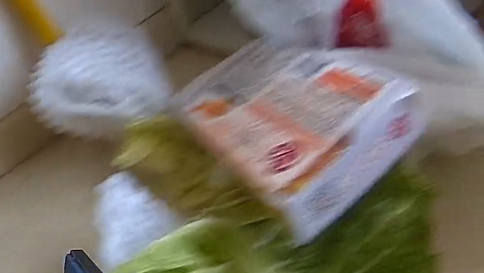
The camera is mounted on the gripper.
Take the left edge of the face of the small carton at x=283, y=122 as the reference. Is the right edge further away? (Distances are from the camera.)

No.

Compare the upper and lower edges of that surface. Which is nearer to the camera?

The lower edge.

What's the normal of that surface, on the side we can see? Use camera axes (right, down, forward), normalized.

x=-0.43, y=-0.70, z=-0.56

